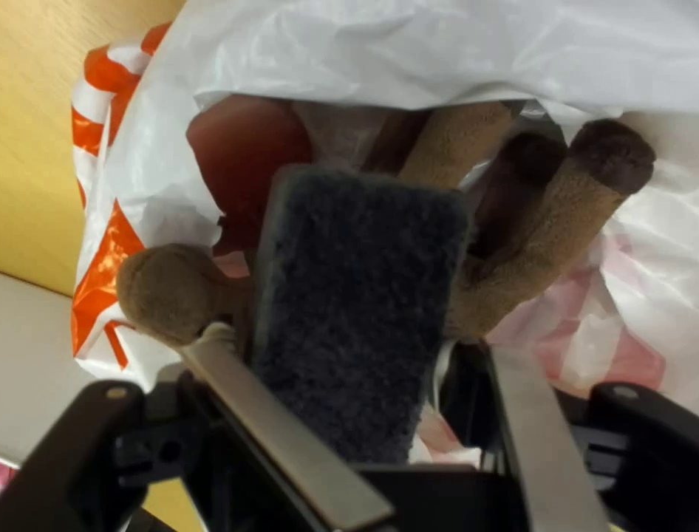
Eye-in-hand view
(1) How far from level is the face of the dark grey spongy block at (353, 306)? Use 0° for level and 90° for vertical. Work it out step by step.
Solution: Normal (right, down, forward): x=0.26, y=0.21, z=-0.94
Up: x=-0.17, y=0.62, z=-0.77
Result: 36 degrees
